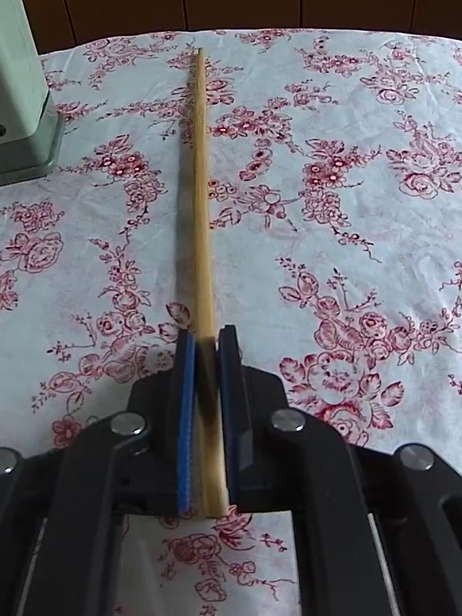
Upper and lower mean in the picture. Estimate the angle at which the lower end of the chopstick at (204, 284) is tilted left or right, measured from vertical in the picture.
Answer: 2° right
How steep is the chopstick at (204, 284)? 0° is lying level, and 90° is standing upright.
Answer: 0°
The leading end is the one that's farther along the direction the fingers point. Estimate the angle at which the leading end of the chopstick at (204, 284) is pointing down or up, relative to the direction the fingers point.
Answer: 35° up
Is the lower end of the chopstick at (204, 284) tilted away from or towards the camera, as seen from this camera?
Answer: Towards
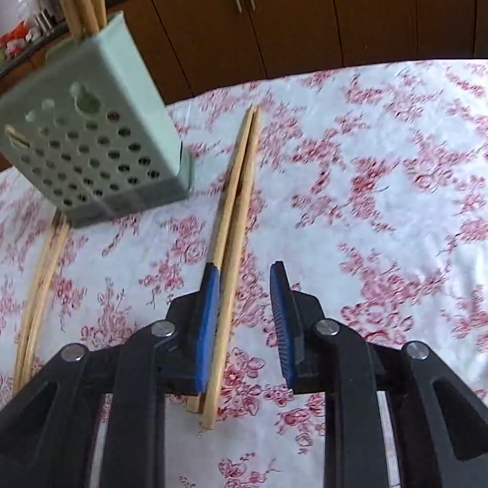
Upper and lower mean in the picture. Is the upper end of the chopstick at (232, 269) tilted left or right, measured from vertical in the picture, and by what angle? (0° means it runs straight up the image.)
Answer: 9° right
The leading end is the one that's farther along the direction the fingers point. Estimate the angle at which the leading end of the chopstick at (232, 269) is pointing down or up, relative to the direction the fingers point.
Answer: 37° up
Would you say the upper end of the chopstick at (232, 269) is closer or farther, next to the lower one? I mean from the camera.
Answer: Farther
